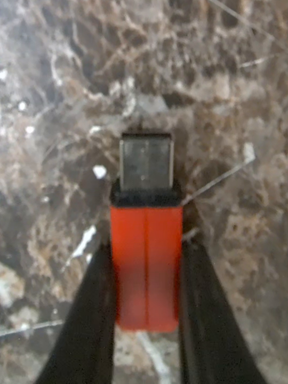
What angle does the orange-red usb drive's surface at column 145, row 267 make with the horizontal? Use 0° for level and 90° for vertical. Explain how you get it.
Normal (right, down, forward): (-0.01, 0.57, -0.82)
Up: (0.00, 0.61, -0.79)
Result: 3 degrees.
